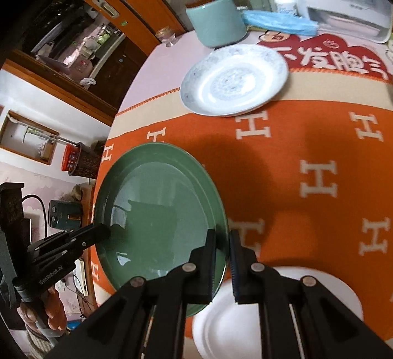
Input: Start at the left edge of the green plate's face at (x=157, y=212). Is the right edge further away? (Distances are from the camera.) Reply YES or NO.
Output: NO
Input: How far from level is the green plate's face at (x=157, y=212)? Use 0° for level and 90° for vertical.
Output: 5°.
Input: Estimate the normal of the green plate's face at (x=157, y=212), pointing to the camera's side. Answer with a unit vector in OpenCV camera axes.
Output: (-0.48, -0.15, -0.86)
